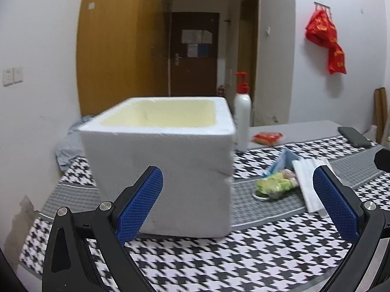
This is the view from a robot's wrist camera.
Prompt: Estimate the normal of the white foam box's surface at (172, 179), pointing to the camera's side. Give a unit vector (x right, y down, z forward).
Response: [-0.07, 0.45, -0.89]

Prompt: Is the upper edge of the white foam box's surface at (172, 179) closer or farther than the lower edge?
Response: closer

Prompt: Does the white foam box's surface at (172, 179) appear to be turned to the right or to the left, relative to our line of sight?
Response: left

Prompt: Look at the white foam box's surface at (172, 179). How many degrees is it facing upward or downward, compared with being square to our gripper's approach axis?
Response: 1° down

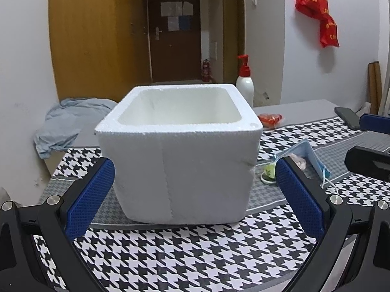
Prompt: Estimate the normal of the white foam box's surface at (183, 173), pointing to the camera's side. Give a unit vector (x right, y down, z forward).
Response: [0.02, 0.55, -0.84]

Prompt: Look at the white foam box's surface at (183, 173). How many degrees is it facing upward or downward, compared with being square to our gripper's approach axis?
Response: 5° down

